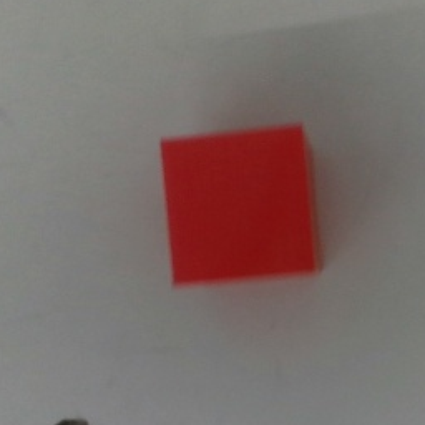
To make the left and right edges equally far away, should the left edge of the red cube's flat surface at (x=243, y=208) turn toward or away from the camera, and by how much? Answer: Turn it 7 deg toward the camera
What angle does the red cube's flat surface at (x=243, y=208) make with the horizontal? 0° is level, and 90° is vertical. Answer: 3 deg
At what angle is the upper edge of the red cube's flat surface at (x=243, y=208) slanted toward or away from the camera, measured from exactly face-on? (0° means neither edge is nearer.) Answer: 3 deg away from the camera
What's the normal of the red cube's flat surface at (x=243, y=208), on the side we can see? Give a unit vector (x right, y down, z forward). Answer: (-0.16, -0.04, -0.99)
